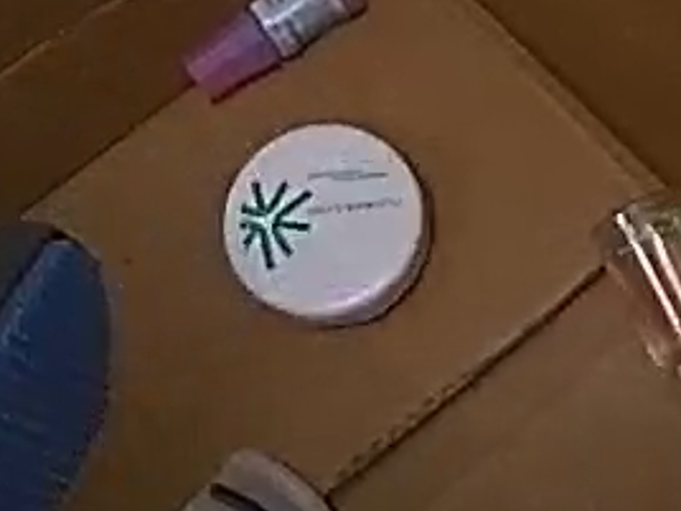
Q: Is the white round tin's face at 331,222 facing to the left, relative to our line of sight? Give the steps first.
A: Normal (right, down, forward): (-0.26, -0.30, -0.92)
Result: yep
